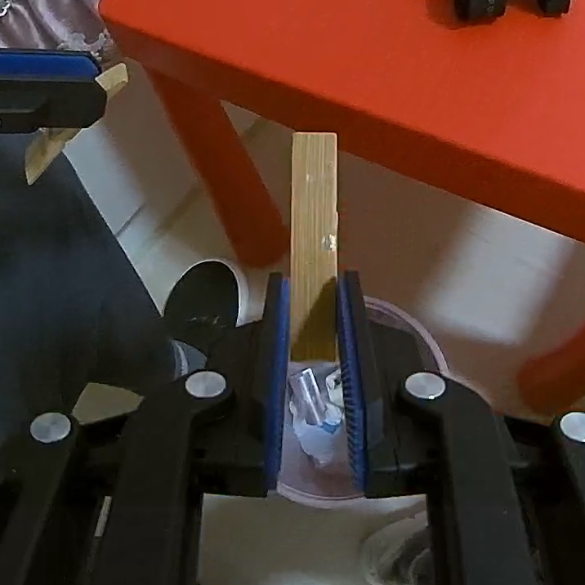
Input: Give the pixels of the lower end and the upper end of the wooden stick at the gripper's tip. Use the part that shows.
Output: (314,362) and (311,132)
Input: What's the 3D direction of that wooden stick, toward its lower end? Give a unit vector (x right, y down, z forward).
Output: x=0.01, y=1.00, z=-0.04
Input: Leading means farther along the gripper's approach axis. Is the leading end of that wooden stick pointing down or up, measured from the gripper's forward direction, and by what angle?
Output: up by 59°
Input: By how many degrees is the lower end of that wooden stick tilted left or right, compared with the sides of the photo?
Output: right by 1°
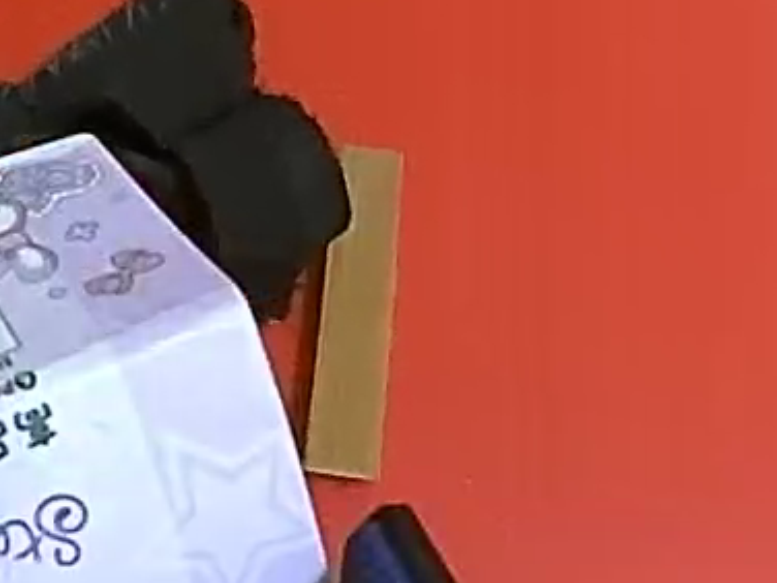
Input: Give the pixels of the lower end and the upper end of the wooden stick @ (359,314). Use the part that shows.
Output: (335,477) and (378,150)
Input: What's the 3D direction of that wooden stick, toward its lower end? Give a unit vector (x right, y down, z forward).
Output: x=-0.10, y=0.85, z=-0.51
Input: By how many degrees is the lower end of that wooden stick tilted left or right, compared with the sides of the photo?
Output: left by 7°
